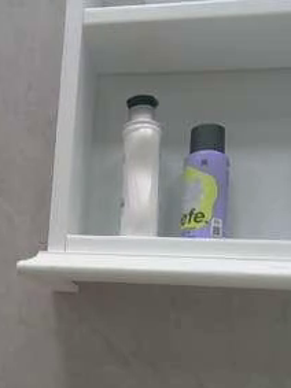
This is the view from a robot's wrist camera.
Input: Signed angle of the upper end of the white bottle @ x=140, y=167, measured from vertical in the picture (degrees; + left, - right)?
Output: -1
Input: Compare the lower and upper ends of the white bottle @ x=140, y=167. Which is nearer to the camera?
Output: lower
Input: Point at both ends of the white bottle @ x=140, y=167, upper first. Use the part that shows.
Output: x=141, y=95 and x=140, y=235
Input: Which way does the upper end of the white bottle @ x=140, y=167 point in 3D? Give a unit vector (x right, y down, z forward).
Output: (0.00, -0.95, 0.30)
